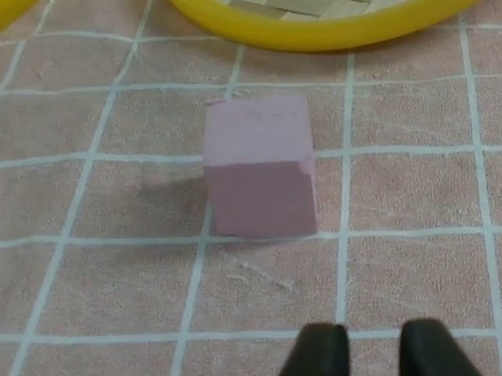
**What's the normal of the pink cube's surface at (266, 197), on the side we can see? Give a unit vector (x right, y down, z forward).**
[-0.06, 0.69, -0.72]

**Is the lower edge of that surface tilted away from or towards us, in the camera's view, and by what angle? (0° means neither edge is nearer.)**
away by 44°

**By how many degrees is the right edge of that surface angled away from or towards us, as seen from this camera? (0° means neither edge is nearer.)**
towards by 4°

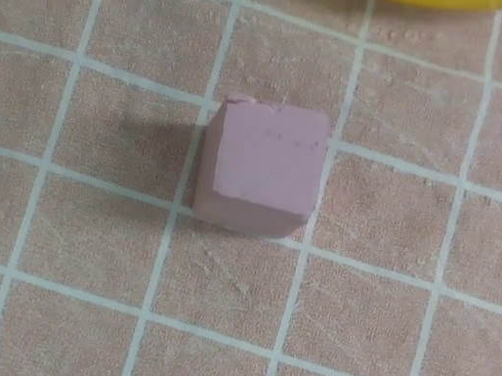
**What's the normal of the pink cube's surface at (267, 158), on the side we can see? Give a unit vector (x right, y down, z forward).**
[0.25, -0.27, -0.93]

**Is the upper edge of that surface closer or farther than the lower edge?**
farther

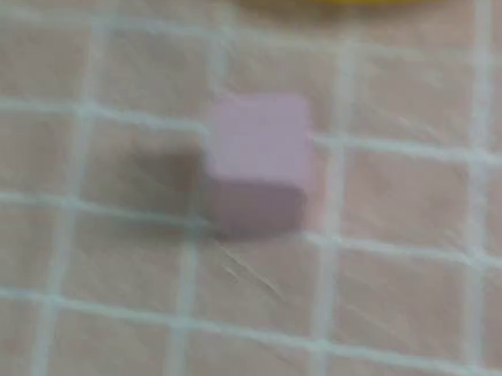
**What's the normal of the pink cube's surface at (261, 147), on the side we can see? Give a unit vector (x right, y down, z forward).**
[0.02, -0.48, -0.88]

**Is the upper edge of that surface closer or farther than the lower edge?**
farther

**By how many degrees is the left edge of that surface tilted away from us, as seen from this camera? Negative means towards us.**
-2

